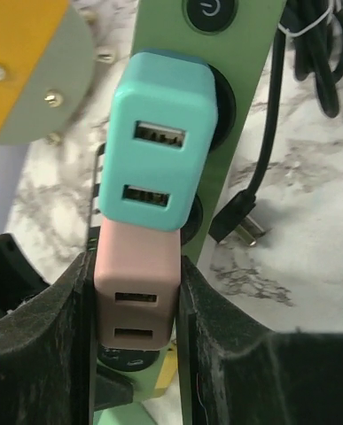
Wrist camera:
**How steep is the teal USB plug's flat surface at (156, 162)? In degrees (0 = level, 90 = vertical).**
58 degrees

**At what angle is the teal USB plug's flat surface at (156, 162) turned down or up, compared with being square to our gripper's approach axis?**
20 degrees up

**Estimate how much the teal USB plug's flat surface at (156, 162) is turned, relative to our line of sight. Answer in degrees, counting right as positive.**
-5

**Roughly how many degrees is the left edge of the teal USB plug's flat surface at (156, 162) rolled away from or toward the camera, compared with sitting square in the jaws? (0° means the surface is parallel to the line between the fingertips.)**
6 degrees away

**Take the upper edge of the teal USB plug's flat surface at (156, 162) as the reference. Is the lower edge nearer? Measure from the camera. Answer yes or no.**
no

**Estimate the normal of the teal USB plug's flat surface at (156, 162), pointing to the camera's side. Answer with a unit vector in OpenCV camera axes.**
[-0.05, 0.49, -0.87]

